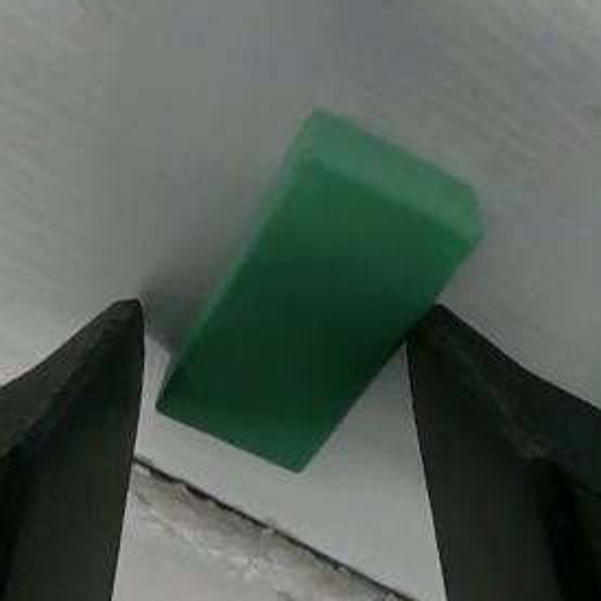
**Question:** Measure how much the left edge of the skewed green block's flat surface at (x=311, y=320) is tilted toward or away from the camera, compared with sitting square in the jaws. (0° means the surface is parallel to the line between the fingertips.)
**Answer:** away by 4 deg

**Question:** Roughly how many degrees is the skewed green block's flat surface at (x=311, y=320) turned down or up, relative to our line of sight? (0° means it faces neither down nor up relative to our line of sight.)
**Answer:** down by 39 deg

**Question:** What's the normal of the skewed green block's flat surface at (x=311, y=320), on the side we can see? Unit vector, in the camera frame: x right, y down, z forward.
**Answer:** (-0.06, 0.60, -0.79)

